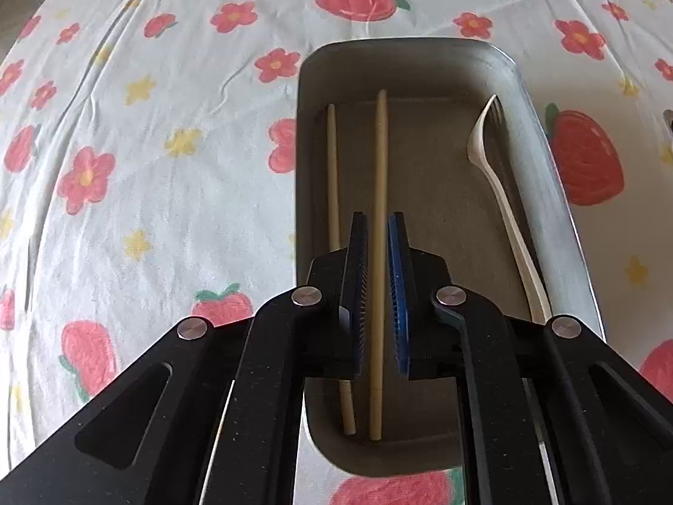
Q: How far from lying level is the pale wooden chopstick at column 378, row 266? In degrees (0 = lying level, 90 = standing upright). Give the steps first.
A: Ends: upper column 382, row 89; lower column 374, row 440
Axis, lower to upper (right, down, forward): x=0.07, y=-0.96, z=0.26
Up: x=-0.07, y=-0.28, z=-0.96
Result: 1 degree
